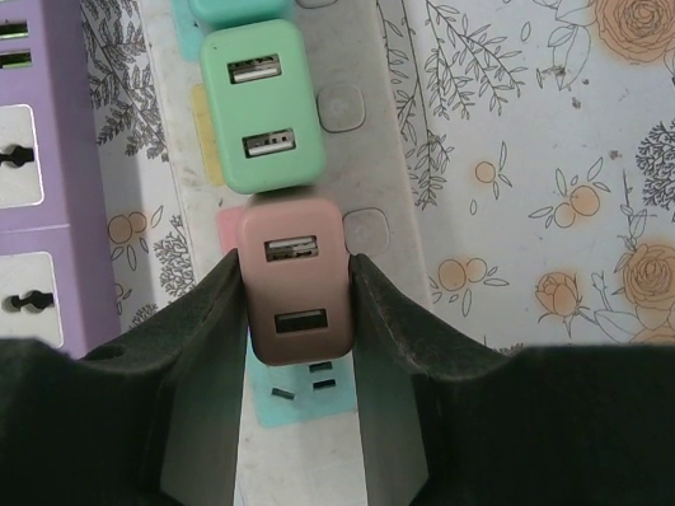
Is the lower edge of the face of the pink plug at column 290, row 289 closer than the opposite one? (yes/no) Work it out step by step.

Normal (right, down, forward): (0.10, 0.17, -0.98)
Result: No.

